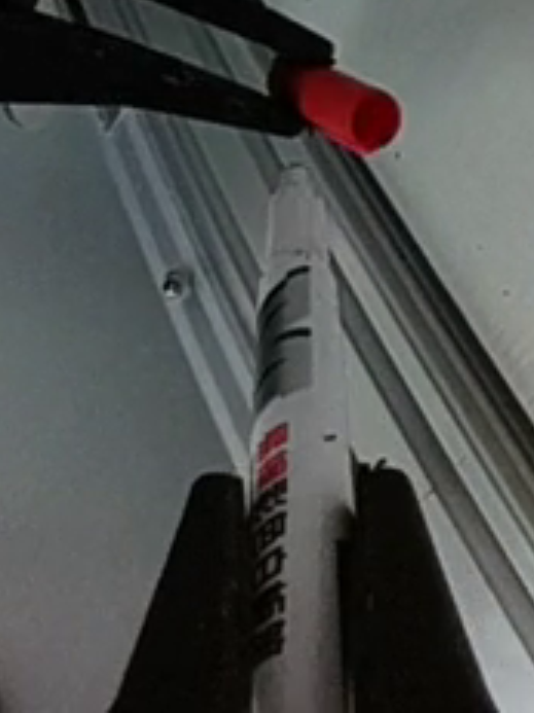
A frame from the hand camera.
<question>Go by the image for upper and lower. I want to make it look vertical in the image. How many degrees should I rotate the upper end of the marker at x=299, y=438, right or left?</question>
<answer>Turn it 2 degrees left</answer>
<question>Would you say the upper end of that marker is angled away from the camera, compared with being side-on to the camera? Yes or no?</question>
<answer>Yes</answer>
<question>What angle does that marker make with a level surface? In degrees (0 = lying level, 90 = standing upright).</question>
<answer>33 degrees</answer>
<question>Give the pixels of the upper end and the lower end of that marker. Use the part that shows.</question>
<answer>x=307, y=165 and x=290, y=712</answer>
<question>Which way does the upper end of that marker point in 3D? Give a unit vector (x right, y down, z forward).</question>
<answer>[0.05, -0.55, 0.84]</answer>
